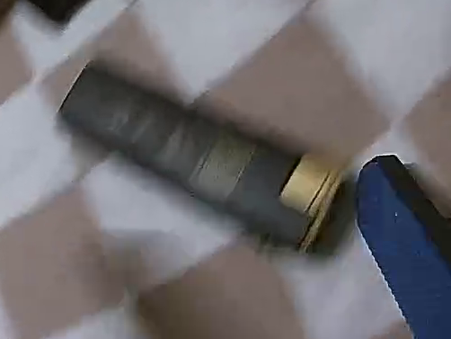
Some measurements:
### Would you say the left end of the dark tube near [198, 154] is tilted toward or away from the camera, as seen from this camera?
Away from the camera

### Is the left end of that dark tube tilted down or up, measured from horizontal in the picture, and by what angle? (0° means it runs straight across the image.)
28 deg up

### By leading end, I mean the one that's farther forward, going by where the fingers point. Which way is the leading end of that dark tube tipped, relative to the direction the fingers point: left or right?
Left

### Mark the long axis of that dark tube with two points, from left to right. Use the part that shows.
[73, 84] and [325, 219]

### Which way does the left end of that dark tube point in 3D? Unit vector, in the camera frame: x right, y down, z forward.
[-0.81, -0.43, 0.40]

